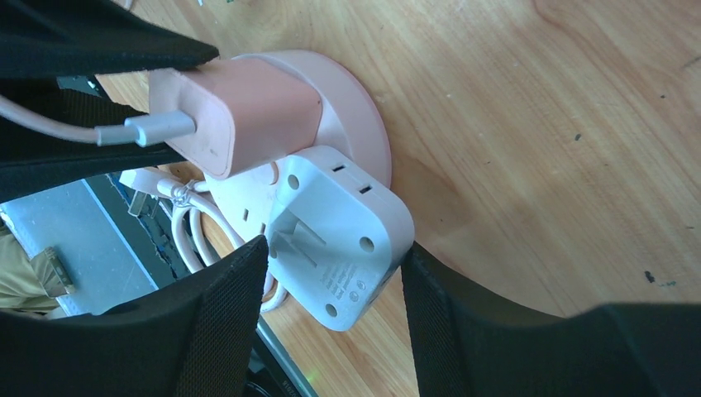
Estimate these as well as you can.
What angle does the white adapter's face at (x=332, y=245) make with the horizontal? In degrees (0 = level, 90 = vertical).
3 deg
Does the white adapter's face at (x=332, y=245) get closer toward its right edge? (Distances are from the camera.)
yes
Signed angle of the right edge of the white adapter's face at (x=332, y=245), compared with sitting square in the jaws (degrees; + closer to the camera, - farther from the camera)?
35
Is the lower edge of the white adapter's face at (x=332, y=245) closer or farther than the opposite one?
farther
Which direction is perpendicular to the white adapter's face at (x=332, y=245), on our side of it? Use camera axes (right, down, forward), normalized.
x=-0.57, y=0.30, z=-0.76
